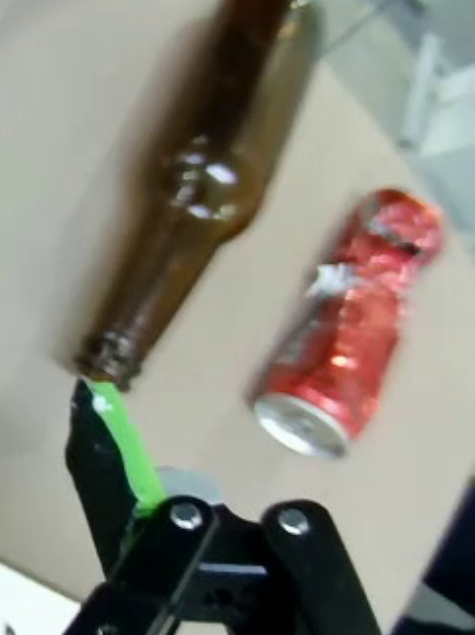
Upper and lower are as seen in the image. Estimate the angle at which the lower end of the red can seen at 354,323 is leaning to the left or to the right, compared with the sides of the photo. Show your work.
Ends: lower 290,447; upper 406,193
Result: Left by 25°.

